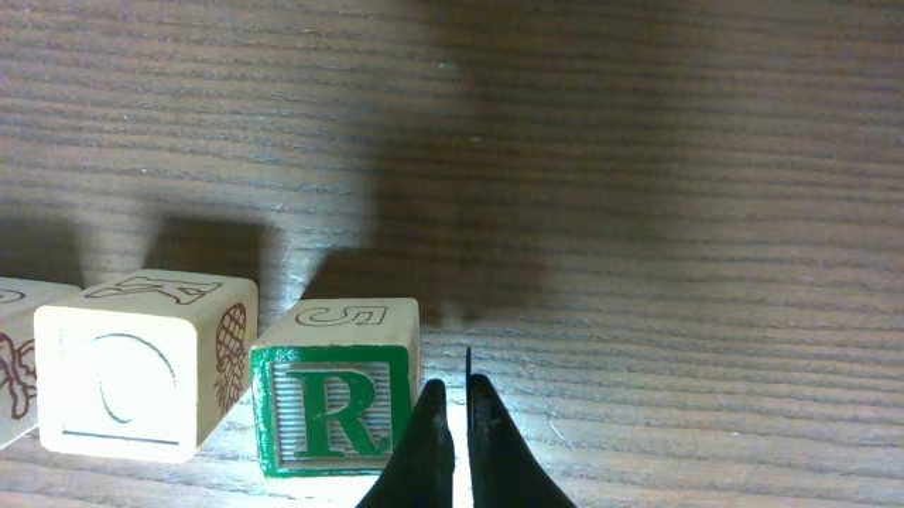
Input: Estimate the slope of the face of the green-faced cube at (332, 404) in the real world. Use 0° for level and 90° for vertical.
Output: 2 deg
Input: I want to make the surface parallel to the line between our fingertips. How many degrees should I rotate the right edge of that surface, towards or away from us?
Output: turn it 1 deg towards us
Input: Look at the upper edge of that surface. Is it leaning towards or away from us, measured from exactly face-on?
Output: towards us
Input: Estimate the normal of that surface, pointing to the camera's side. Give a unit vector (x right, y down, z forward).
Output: [0.02, 0.15, -0.99]
